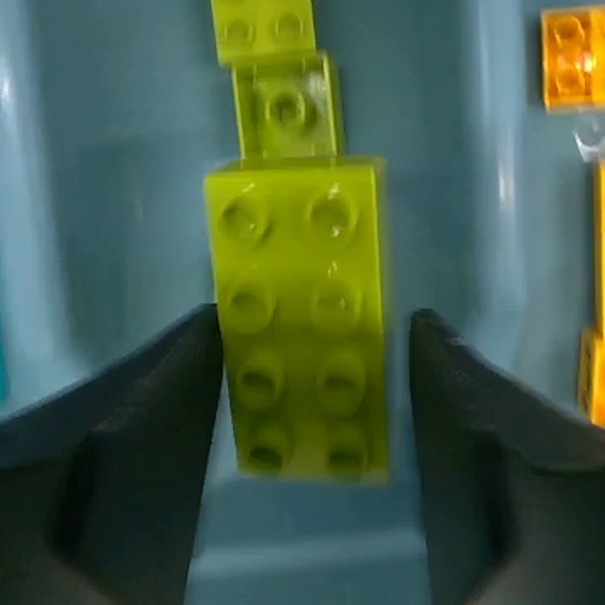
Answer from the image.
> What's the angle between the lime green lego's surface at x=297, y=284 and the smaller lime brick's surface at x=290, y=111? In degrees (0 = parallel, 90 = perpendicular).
11°.
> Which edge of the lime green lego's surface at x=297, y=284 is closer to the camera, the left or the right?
Right.
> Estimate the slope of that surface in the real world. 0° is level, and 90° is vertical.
13°.
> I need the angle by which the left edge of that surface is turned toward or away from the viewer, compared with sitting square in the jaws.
Away by 8°.
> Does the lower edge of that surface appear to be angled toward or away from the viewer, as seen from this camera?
Away.
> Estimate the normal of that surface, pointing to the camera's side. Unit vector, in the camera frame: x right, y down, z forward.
[-0.19, 0.31, -0.93]
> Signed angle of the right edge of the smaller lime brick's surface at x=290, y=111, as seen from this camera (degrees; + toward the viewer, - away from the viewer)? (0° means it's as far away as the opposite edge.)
7
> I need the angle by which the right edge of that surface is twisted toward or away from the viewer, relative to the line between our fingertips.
Toward by 3°.
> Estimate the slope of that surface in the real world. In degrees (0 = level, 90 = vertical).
5°.
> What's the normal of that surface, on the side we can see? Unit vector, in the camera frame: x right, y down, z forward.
[-0.11, 0.14, -0.98]
